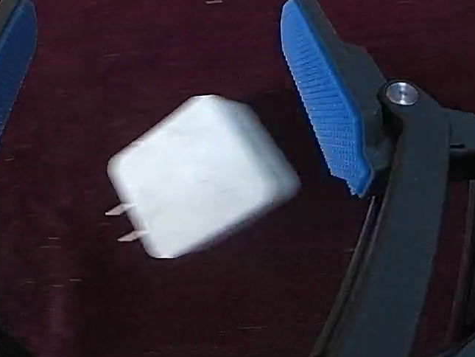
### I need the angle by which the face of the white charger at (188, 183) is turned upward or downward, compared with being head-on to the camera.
Down by 1°.

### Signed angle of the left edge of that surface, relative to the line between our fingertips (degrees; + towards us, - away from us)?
-35

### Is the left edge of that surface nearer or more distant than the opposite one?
More distant.

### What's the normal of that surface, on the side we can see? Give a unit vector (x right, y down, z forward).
(-0.42, 0.02, -0.91)

